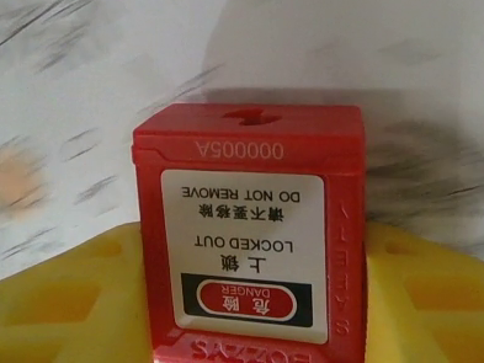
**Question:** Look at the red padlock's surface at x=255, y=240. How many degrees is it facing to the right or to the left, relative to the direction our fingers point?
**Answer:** 14° left.

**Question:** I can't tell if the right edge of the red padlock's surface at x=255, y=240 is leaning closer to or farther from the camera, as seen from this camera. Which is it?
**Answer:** Closer.

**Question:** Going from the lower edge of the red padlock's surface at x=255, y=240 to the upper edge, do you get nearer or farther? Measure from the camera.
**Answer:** Nearer.

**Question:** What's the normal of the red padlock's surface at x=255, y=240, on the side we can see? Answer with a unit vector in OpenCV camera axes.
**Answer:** (-0.25, 0.39, -0.89)

